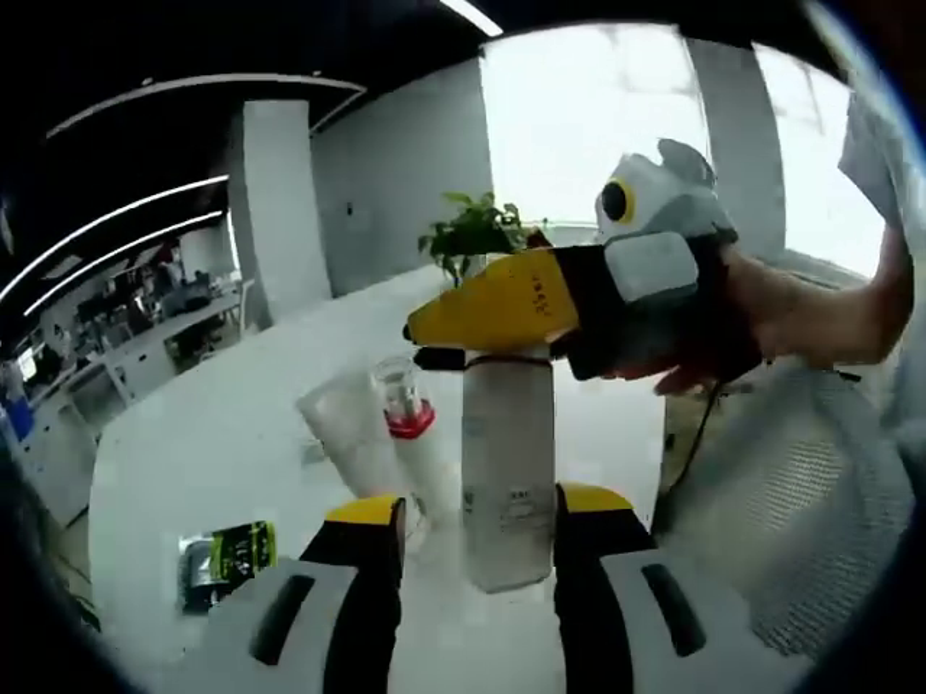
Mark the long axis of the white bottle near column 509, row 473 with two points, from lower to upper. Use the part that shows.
column 510, row 591 and column 504, row 352

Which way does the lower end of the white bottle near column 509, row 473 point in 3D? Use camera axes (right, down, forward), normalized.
[0.03, 0.97, -0.24]

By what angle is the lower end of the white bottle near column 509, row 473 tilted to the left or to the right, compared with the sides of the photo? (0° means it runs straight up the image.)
Right by 1°.

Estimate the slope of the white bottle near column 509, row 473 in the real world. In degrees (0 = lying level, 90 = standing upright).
51°.

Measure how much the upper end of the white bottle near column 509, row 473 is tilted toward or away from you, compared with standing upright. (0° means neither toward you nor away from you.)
Away by 39°.

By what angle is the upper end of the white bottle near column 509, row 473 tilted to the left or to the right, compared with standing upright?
0°.

